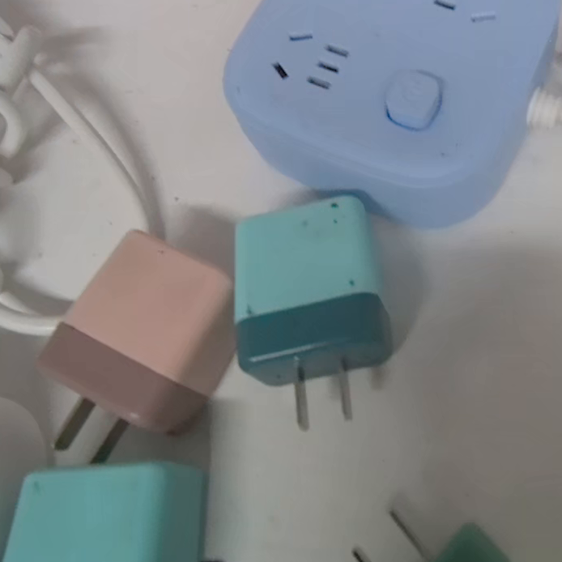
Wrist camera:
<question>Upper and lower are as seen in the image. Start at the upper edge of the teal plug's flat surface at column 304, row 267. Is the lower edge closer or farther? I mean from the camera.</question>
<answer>closer</answer>
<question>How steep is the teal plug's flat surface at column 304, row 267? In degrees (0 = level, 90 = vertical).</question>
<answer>2 degrees</answer>
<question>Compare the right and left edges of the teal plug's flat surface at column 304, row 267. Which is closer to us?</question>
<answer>the right edge</answer>
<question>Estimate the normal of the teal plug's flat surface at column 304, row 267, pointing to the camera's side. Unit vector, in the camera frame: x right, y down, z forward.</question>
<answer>x=-0.35, y=-0.38, z=-0.86</answer>
